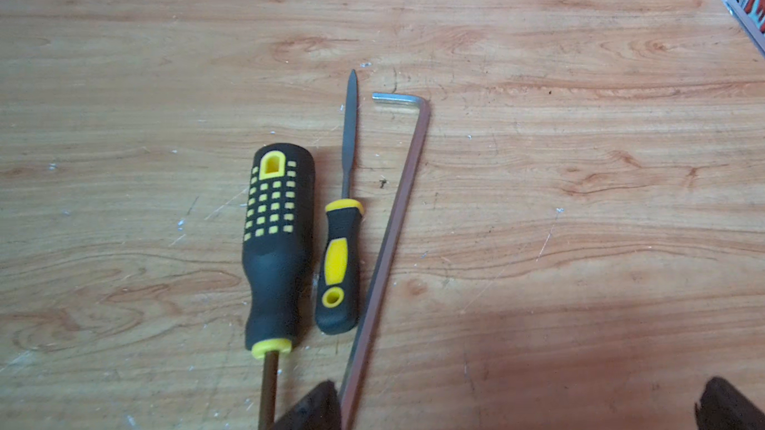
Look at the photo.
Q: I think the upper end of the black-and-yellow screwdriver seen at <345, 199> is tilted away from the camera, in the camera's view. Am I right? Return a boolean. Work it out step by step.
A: Ends: upper <354, 70>; lower <335, 334>
Axis, lower to upper (right, down, forward): x=-0.02, y=-0.74, z=0.68
Result: true
